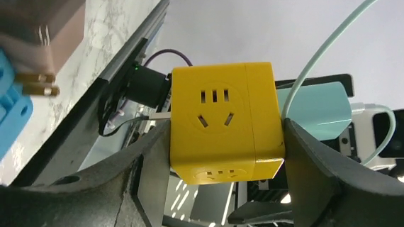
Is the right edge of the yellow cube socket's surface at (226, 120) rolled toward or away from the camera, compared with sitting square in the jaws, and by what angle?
1° away

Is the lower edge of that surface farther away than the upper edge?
no

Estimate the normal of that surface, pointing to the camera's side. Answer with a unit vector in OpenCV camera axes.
x=-0.08, y=-0.40, z=-0.91

